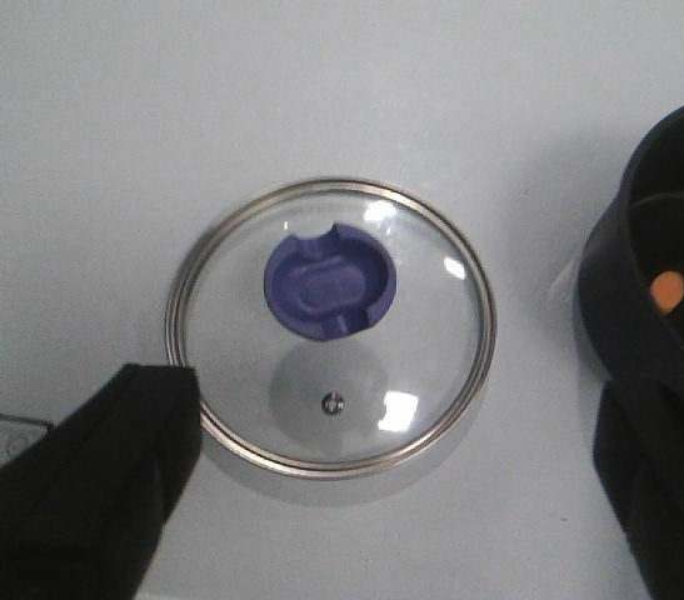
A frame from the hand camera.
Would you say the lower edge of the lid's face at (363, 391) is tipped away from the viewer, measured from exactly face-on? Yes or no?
no
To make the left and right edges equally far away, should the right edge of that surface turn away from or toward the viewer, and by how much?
0 deg
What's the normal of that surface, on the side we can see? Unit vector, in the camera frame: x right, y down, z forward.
x=-0.04, y=-0.36, z=-0.93
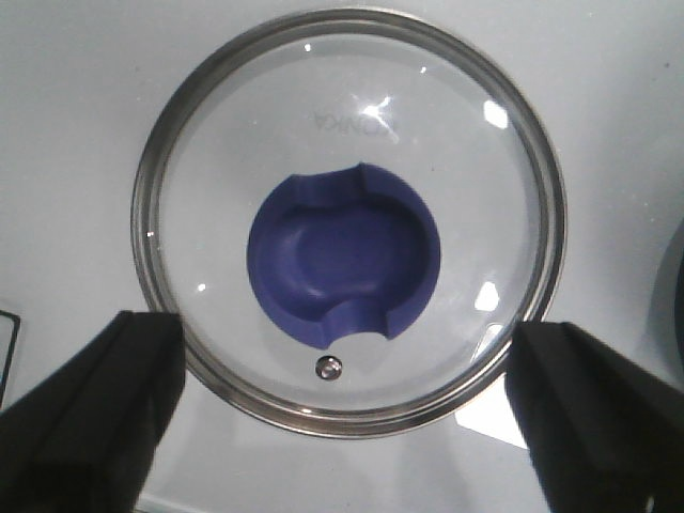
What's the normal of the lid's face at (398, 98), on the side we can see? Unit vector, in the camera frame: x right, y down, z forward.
x=-0.04, y=0.17, z=-0.98
